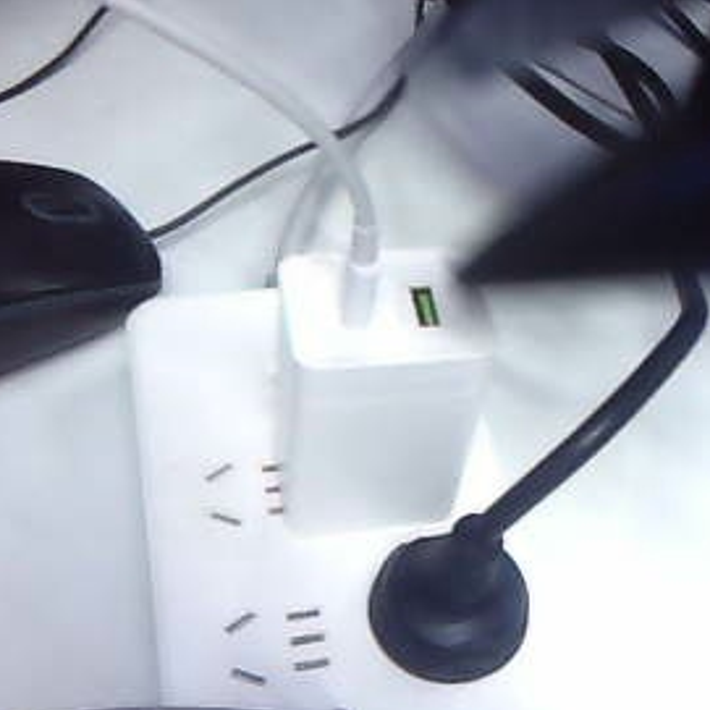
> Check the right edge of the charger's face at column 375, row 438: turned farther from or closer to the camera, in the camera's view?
Farther from the camera
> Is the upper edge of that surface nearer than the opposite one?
Yes
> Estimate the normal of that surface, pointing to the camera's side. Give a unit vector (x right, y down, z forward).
[0.13, 0.77, -0.62]
